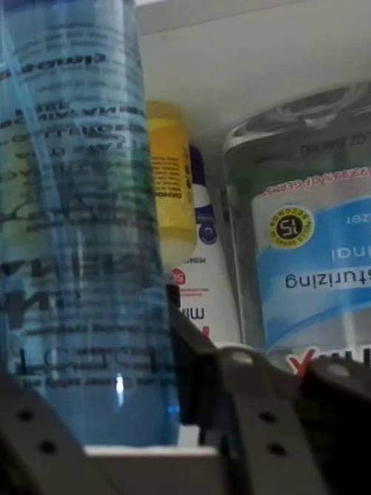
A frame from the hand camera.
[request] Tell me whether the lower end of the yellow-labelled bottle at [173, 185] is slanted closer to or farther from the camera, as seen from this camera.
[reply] closer
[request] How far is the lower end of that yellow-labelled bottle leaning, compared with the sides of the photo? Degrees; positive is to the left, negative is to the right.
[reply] -5
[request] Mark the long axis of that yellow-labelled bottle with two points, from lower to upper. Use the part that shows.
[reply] [180, 268] and [165, 98]
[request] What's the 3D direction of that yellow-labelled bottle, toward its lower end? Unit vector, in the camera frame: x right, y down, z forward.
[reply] [0.09, 0.97, -0.23]
